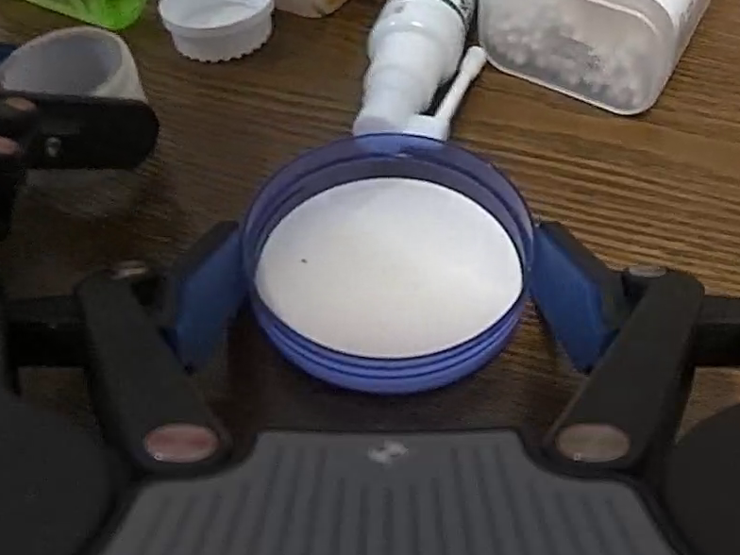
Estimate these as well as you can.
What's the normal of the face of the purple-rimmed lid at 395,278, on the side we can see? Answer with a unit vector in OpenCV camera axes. x=-0.04, y=-0.54, z=-0.84
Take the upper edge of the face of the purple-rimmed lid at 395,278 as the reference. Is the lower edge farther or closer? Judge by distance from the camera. closer
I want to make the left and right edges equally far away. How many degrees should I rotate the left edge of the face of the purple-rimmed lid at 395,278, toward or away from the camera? turn it toward the camera by 1°
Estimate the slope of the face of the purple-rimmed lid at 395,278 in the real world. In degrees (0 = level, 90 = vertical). 5°
